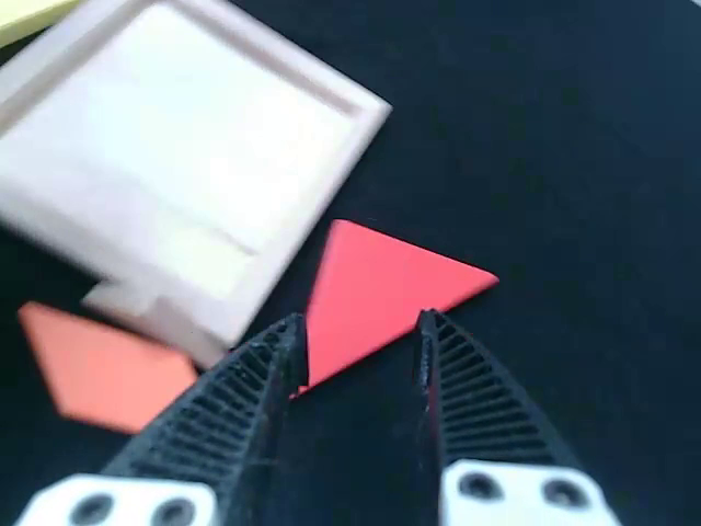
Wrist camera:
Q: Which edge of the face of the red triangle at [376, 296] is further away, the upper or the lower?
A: The upper edge.
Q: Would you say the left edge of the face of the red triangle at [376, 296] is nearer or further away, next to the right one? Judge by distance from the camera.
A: Nearer.
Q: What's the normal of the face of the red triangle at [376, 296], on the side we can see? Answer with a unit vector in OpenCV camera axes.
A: x=0.24, y=-0.33, z=-0.91
